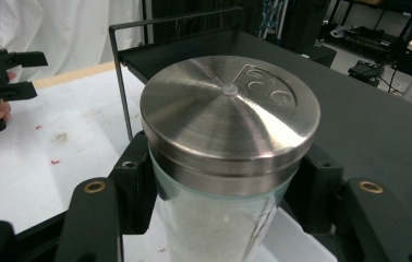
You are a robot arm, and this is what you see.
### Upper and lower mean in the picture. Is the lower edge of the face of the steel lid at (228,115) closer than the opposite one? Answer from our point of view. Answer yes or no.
Yes

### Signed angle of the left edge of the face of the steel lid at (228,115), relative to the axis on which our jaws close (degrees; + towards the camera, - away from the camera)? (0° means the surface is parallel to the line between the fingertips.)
0

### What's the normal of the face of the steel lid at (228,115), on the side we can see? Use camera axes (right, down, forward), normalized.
[0.05, -0.70, -0.71]

